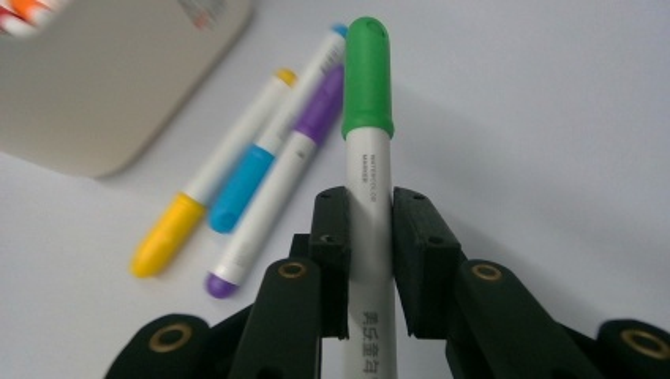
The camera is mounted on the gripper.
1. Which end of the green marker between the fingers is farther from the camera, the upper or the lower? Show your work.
Ends: upper (364, 18); lower (374, 377)
Axis, lower to upper (right, down, forward): (0.00, -0.95, 0.31)
Result: upper
